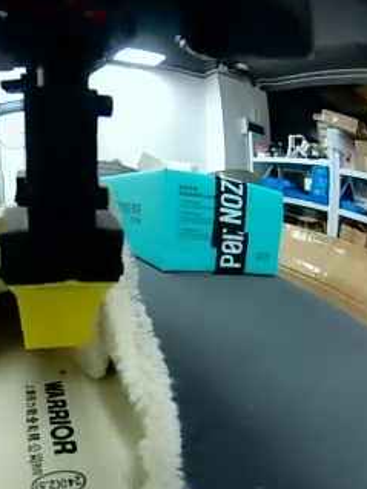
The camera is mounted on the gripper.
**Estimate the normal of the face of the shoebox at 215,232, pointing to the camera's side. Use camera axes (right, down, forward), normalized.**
(0.48, 0.18, -0.86)

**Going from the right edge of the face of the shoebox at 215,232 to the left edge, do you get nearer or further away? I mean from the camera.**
Nearer.

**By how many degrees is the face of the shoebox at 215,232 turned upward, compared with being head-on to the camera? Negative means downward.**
-11

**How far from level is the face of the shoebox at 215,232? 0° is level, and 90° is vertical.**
90°.

